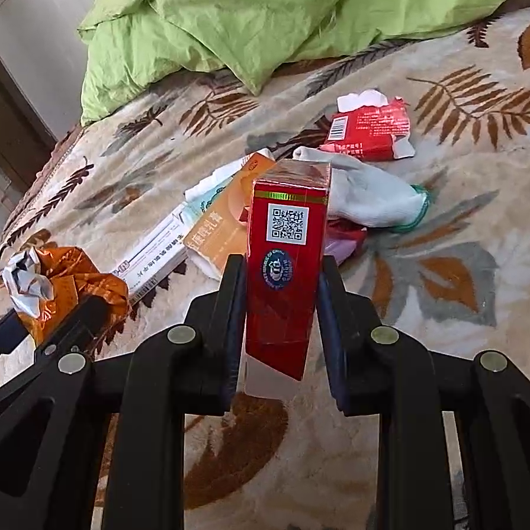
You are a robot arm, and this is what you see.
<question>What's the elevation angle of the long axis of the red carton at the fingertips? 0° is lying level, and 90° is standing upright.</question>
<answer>50 degrees</answer>
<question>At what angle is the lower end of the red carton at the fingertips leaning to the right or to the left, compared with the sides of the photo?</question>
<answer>left by 4 degrees</answer>
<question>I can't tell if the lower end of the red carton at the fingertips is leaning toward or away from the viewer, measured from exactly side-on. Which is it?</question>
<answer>away</answer>
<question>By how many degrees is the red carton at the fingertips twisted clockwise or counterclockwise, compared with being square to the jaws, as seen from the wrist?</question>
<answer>CW by 3 degrees</answer>
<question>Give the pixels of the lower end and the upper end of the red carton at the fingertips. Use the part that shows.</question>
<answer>(272, 397) and (291, 159)</answer>
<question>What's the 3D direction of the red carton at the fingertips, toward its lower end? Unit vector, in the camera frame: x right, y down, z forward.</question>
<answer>x=-0.06, y=0.93, z=0.38</answer>
